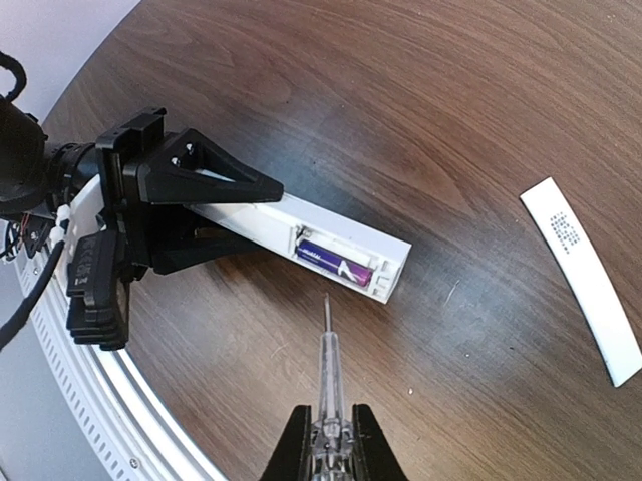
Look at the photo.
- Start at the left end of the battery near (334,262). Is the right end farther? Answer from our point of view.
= no
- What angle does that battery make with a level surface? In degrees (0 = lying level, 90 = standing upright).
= 4°
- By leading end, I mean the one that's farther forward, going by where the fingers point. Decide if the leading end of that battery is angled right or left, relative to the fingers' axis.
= left
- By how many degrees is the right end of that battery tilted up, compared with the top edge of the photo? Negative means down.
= -24
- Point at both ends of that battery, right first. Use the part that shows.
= (370,279) and (297,246)
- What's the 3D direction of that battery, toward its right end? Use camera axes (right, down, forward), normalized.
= (0.88, 0.39, -0.28)
